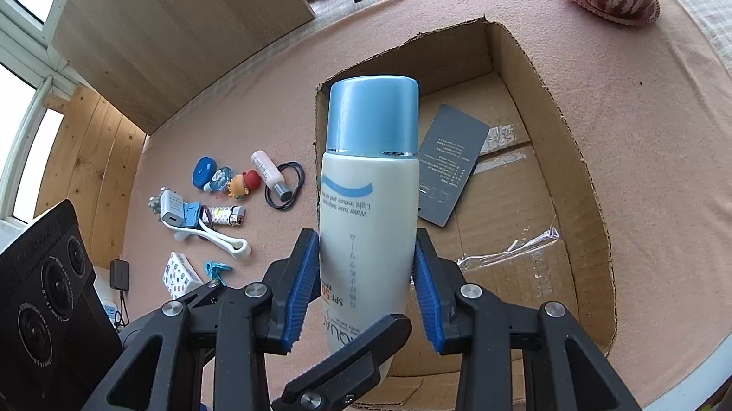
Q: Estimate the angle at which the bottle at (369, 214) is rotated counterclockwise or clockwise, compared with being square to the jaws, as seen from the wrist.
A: CW by 4 deg
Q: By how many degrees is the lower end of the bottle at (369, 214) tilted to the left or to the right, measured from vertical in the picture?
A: left by 5 deg
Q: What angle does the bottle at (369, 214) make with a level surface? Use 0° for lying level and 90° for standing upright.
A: 24 deg
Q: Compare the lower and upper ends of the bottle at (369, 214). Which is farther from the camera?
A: lower
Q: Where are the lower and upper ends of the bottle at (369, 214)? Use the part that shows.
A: (356, 353) and (379, 74)
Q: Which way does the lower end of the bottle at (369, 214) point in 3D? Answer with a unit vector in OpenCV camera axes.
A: [-0.08, 0.97, 0.22]
